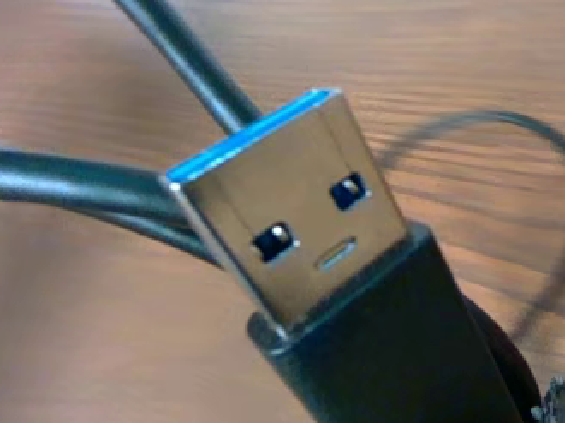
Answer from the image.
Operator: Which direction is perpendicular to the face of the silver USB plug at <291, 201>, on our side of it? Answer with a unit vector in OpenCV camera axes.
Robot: [0.18, 0.15, -0.97]
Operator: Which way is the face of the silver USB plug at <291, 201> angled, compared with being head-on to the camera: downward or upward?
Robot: Downward
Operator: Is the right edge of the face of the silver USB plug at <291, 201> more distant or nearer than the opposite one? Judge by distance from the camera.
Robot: More distant
